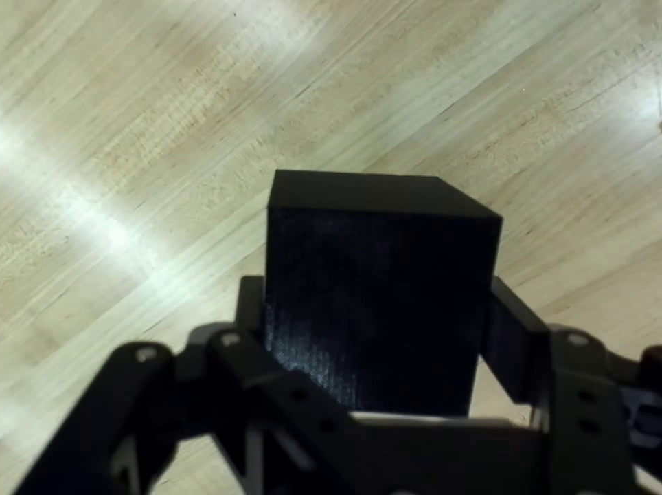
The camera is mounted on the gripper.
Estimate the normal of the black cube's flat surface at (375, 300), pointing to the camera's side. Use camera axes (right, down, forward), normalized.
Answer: x=0.05, y=0.28, z=-0.96
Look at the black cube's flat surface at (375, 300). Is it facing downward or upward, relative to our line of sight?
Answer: down
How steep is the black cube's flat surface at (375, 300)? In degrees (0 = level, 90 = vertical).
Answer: 5 deg
